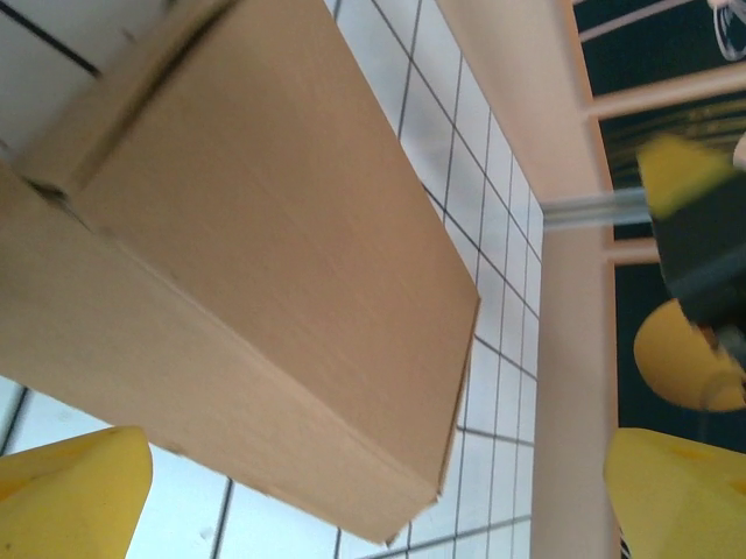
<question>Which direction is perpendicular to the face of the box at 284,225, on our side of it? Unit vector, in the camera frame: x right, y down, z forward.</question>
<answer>(0.84, -0.05, -0.54)</answer>
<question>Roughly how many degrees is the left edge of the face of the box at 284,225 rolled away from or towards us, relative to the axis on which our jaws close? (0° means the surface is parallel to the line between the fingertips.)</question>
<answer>towards us by 57 deg</answer>
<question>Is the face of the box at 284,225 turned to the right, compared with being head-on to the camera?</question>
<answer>yes</answer>
